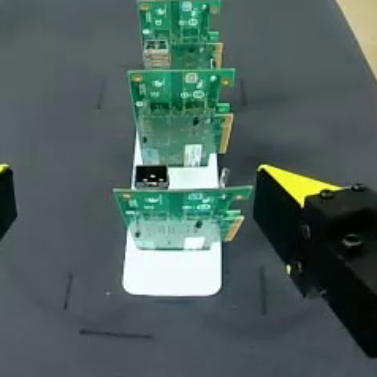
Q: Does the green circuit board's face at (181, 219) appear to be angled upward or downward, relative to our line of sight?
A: down
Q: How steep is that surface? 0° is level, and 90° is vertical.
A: 90 degrees
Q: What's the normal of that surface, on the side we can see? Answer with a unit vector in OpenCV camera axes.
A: (0.01, 0.91, -0.41)
